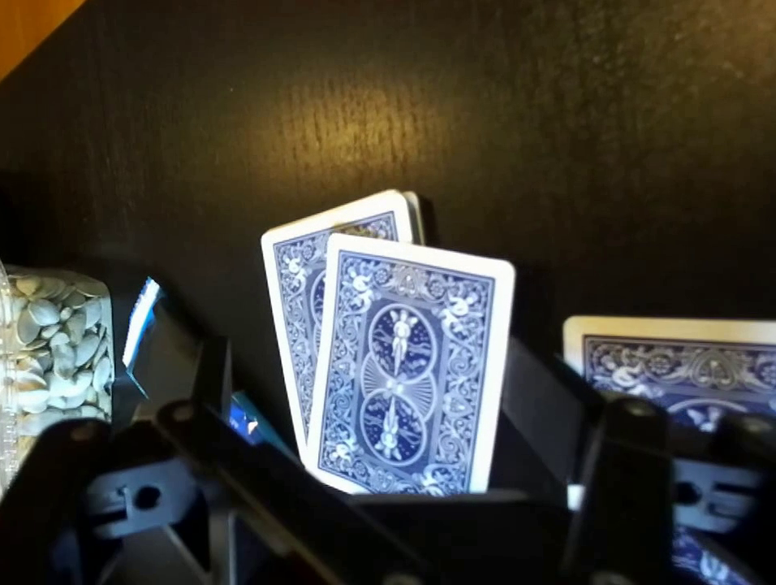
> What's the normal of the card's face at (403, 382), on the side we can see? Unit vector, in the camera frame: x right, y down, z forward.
x=-0.54, y=0.09, z=-0.84
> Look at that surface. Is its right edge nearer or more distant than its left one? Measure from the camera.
nearer
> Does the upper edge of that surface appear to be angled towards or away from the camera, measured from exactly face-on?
towards
